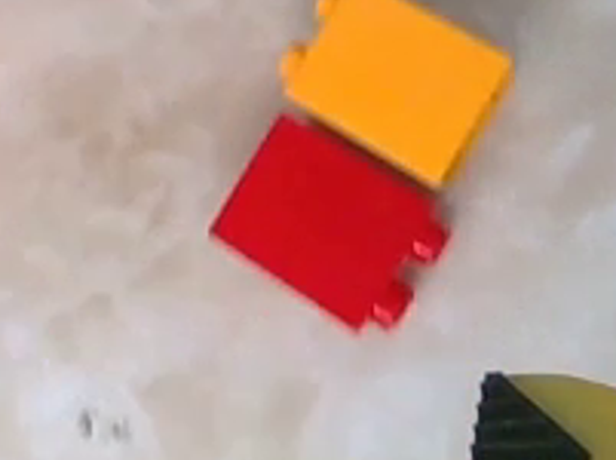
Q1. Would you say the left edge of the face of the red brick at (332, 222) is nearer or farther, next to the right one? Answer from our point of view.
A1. Farther.

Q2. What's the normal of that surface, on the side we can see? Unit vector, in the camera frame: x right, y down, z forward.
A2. x=-0.16, y=0.01, z=-0.99

